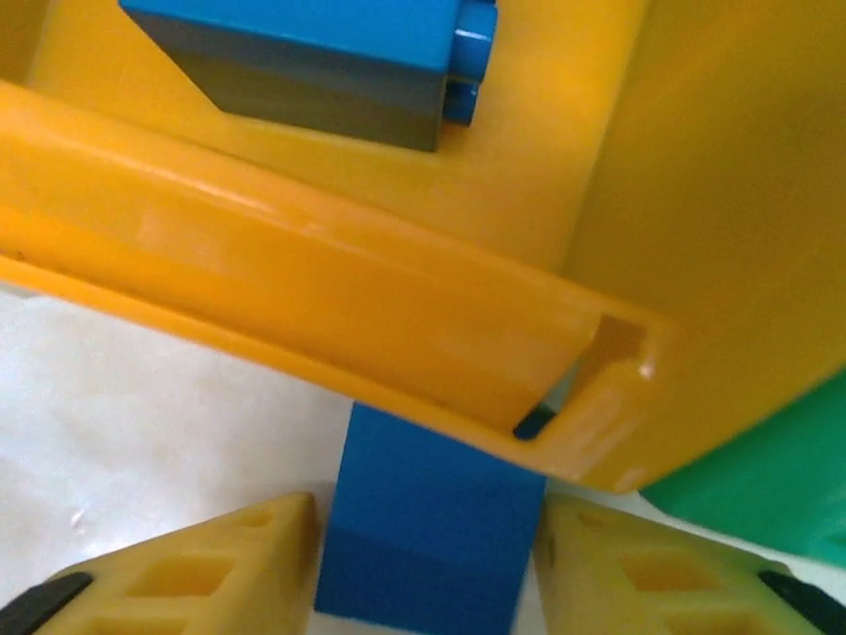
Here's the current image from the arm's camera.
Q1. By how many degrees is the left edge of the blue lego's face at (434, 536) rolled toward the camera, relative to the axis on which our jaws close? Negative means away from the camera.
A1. -3

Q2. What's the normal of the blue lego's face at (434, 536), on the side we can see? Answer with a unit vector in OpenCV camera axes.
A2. (-0.05, 0.01, -1.00)

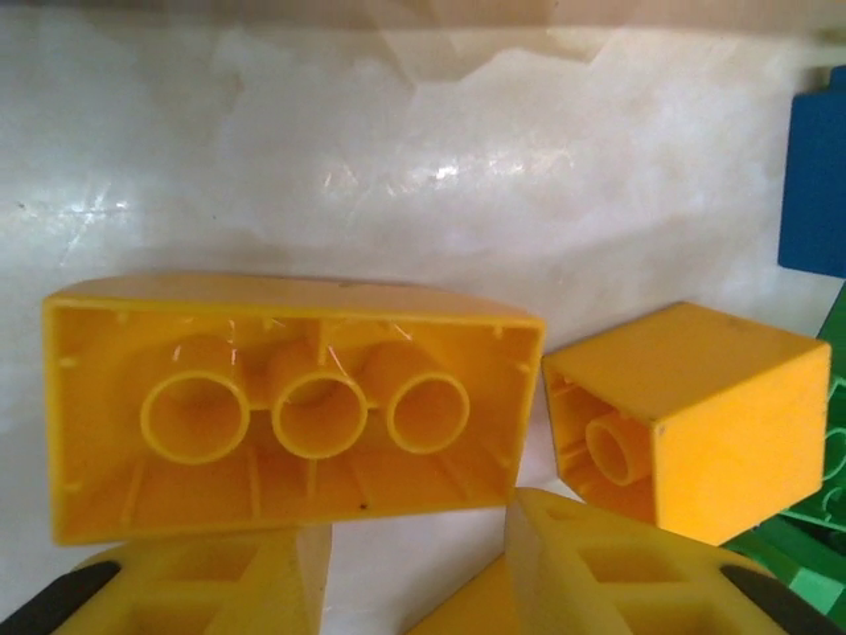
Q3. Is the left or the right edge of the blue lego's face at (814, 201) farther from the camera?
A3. The left edge.

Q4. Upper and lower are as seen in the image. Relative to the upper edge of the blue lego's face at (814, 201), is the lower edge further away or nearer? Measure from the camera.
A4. Further away.

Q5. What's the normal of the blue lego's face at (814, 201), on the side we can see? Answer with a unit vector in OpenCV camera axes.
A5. (-0.91, 0.24, -0.34)

